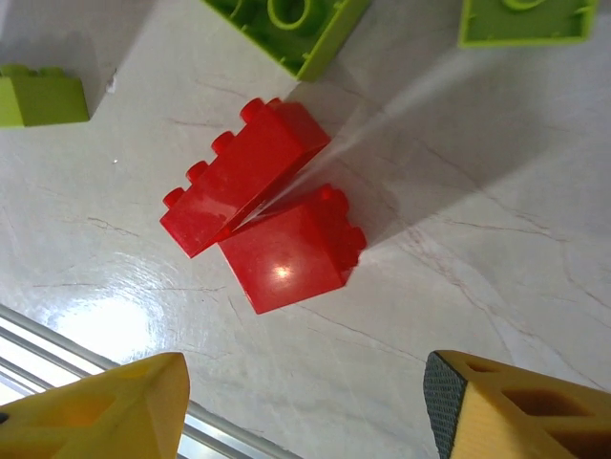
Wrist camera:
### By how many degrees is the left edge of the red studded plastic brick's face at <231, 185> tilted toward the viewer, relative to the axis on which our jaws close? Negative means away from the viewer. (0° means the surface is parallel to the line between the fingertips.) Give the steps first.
Normal (right, down, forward): (-0.32, 0.31, -0.89)
Line between the fingertips: (1.00, -0.01, 0.00)
Result: -19

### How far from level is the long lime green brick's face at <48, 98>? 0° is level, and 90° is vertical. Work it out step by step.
Normal (right, down, forward): (0.95, 0.05, -0.32)
Up: (-0.31, 0.32, -0.89)
Result: 90 degrees.

